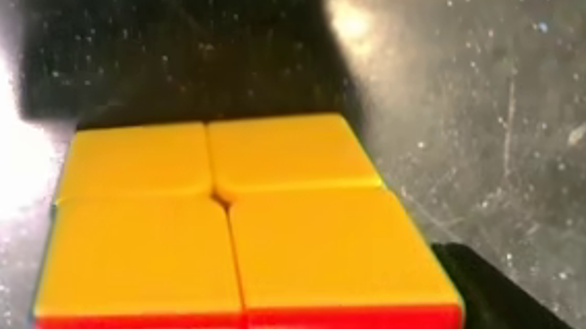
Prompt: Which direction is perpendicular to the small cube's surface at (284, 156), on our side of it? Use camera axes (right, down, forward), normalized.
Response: [0.01, -0.88, -0.47]

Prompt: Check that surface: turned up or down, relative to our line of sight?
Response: Up.

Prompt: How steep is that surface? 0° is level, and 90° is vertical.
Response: 90 degrees.

